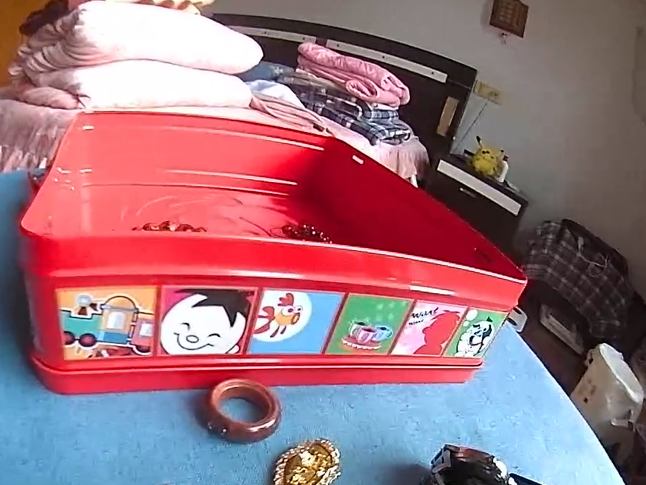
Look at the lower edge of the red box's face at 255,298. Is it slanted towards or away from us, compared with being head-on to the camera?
Away
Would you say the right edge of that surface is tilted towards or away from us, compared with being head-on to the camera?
Away
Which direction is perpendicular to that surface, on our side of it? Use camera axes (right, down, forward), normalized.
(0.38, 0.46, -0.81)
